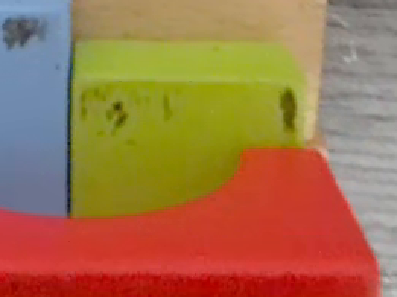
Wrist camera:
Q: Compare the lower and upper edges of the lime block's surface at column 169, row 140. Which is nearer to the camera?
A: upper
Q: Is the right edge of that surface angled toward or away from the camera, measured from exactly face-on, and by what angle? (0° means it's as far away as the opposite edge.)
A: away by 4°
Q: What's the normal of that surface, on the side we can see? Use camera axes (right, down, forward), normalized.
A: (0.09, 0.31, -0.95)
